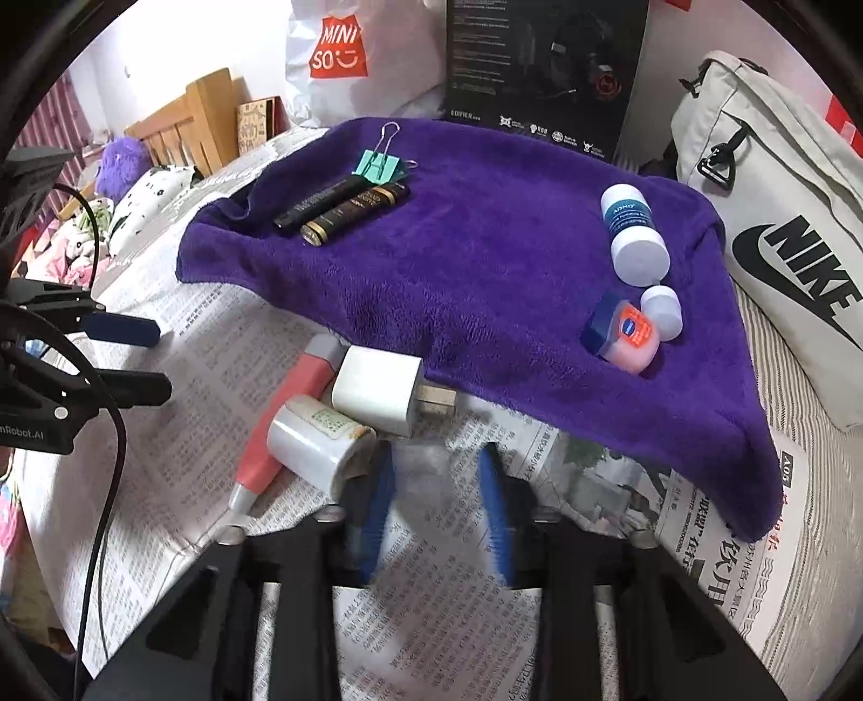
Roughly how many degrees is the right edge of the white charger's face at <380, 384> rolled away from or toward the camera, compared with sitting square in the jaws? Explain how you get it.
Normal (right, down, forward): x=-0.03, y=-0.57, z=-0.82
Line between the fingertips: x=1.00, y=0.00, z=-0.02
Result: 1 deg toward
